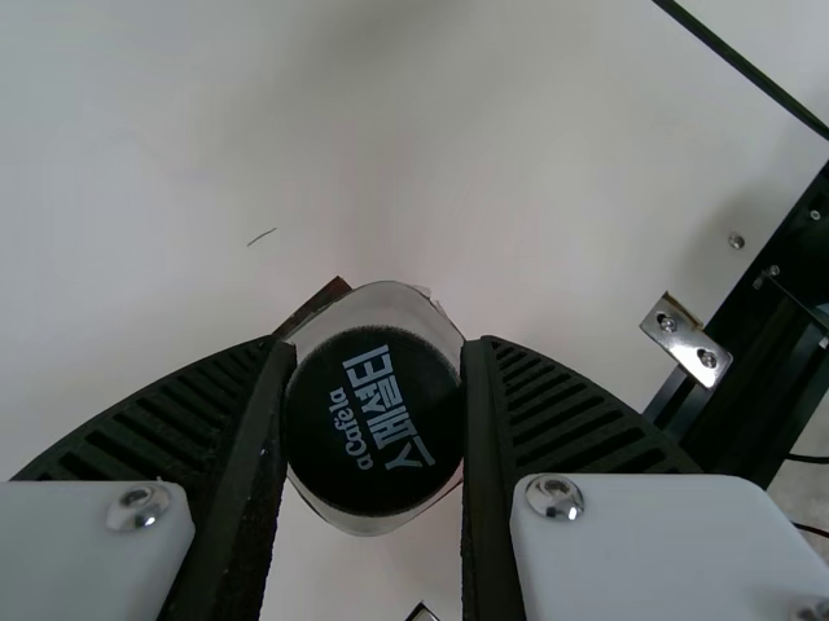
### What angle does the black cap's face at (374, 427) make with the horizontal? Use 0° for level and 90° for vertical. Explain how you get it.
Normal (right, down, forward): [0.07, 0.06, -1.00]
Up: [0.14, -0.22, -0.96]
Result: 17 degrees

